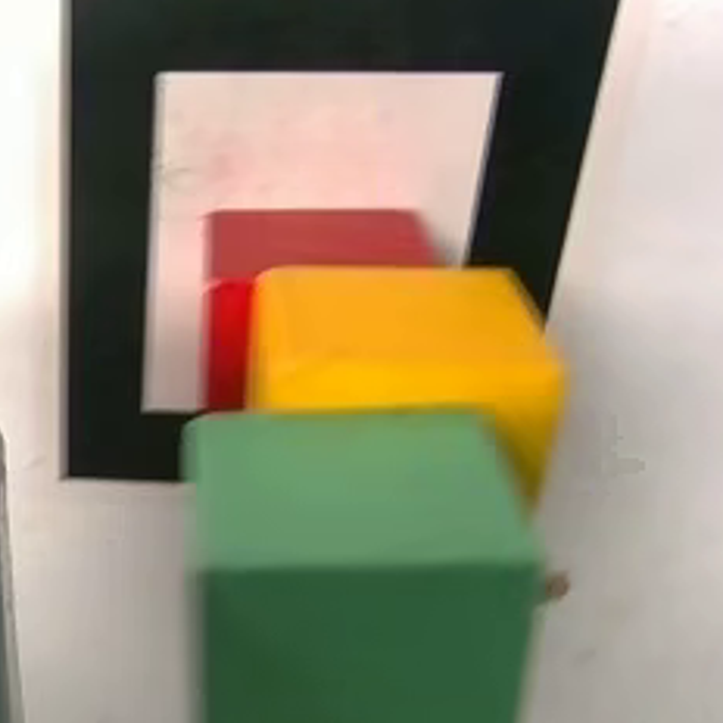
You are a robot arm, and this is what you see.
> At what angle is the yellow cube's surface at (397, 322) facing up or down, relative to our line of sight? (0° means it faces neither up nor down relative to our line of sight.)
Up by 68°
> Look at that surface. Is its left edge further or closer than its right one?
Closer
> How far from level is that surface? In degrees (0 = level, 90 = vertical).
89°
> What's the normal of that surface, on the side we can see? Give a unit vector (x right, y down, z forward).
(0.10, -0.91, -0.41)
